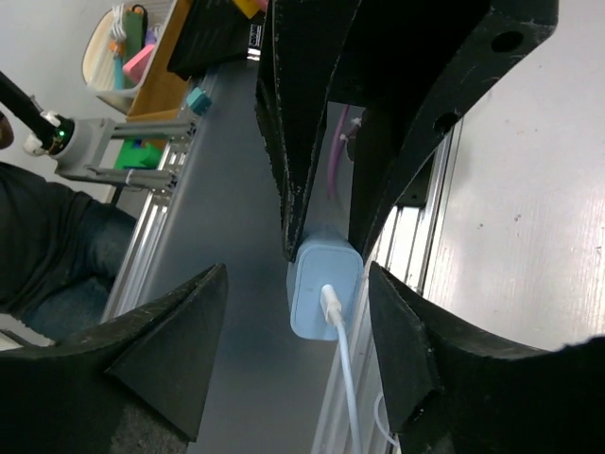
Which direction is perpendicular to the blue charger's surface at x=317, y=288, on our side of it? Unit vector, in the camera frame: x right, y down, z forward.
[0.11, 0.19, -0.98]
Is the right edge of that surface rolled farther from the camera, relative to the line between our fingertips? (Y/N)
Y
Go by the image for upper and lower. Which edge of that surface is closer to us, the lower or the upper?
The upper edge
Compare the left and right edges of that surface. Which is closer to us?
The left edge
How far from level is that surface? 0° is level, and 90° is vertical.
46°
